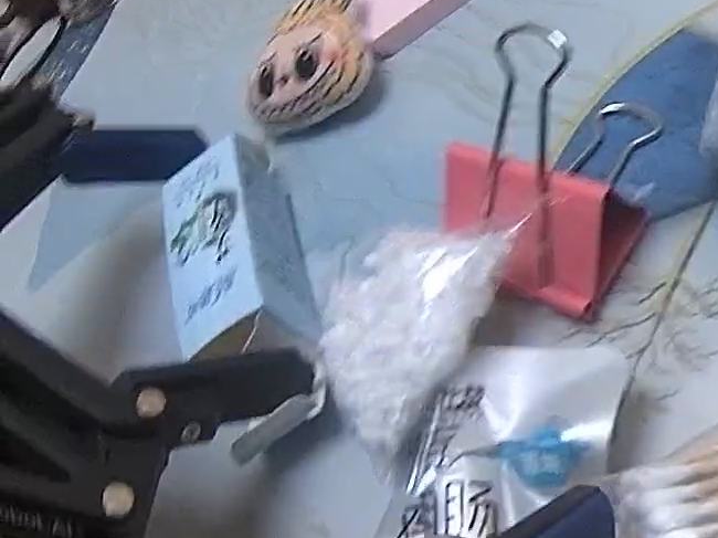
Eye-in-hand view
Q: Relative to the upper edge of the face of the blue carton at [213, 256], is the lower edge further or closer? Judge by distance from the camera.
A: closer
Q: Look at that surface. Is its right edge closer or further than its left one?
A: closer
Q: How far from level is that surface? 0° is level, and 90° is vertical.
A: 2 degrees
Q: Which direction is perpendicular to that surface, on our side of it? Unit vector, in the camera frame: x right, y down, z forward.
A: (-0.50, -0.49, -0.71)
